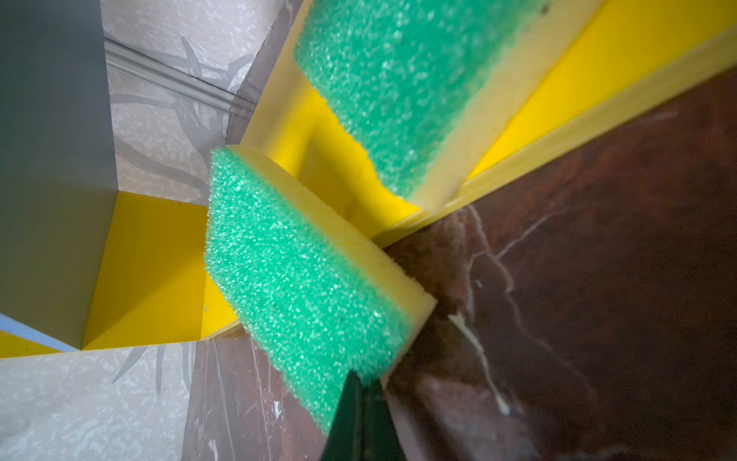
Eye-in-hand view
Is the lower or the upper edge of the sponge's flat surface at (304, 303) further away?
Lower
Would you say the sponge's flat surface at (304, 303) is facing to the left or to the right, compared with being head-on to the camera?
Left
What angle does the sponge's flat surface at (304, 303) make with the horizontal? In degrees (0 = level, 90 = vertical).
17°
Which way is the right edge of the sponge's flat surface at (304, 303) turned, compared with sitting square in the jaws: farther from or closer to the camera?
Closer
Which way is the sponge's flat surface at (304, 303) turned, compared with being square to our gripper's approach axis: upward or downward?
Up
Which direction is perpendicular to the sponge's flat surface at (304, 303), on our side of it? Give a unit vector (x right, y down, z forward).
(-0.63, 0.11, -0.77)
